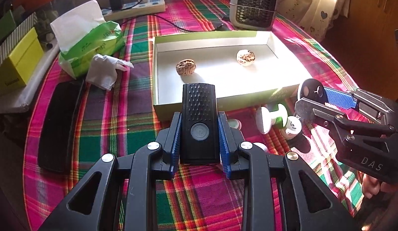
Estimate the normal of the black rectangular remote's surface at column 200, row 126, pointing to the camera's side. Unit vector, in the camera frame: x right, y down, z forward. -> (0.01, -0.35, -0.94)
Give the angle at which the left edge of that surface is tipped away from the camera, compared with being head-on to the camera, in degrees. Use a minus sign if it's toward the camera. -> -1
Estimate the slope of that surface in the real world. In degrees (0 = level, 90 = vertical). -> 10°.
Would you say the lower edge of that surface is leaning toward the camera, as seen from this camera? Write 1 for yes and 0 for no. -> 1
